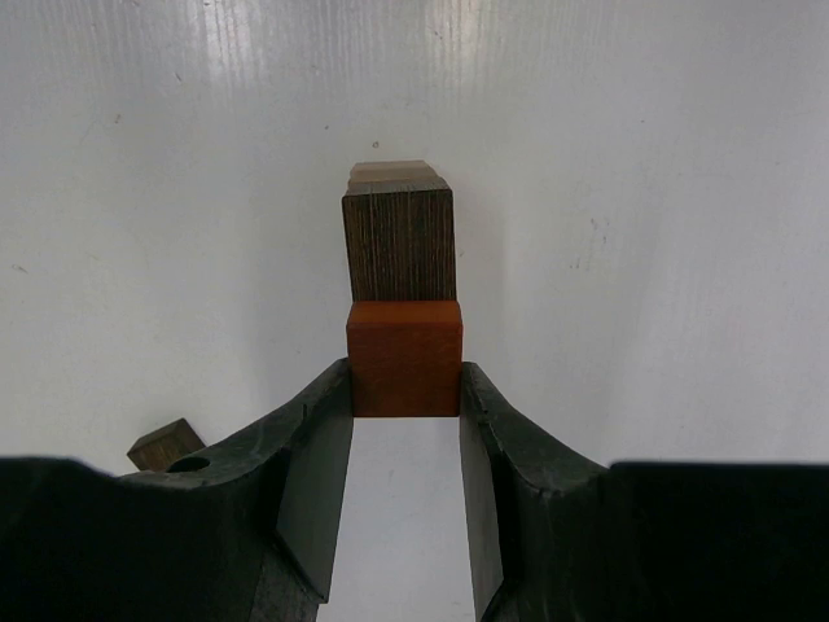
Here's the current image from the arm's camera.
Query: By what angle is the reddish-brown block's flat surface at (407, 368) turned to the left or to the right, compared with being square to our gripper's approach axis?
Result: 3 degrees to the right.
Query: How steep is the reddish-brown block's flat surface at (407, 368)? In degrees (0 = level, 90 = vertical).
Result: 1 degree.
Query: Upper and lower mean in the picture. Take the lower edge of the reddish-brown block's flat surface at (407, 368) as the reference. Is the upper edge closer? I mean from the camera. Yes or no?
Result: Yes.
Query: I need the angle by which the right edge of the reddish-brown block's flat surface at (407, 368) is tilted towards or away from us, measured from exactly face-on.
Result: 0 degrees.
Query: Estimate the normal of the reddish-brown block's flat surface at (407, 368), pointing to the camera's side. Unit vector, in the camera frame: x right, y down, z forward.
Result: x=0.02, y=0.38, z=-0.93
